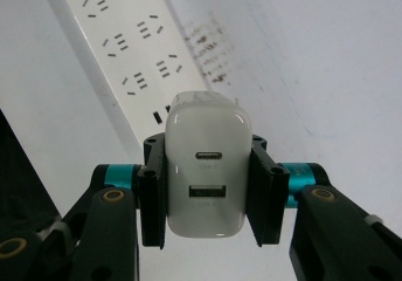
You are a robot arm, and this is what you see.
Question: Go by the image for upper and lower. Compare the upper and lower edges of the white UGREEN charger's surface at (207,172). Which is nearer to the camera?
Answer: the upper edge

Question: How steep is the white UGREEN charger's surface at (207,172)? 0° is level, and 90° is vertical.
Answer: 8°

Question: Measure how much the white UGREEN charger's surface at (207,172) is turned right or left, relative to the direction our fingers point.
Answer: 1° left

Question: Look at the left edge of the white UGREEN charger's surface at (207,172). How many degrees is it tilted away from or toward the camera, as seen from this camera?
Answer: 7° toward the camera

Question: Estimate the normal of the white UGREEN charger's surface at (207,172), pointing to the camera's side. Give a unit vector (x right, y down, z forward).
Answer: [0.09, 0.26, -0.96]

